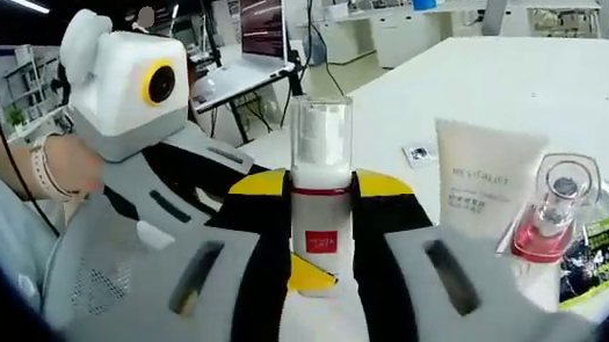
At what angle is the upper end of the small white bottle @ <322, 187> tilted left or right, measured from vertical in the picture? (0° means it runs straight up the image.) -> 0°
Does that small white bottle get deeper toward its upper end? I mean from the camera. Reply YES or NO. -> NO
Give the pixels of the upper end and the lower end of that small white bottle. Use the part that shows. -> <322, 96> and <322, 276>
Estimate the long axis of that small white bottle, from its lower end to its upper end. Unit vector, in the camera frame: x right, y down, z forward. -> (-0.01, -0.96, -0.28)
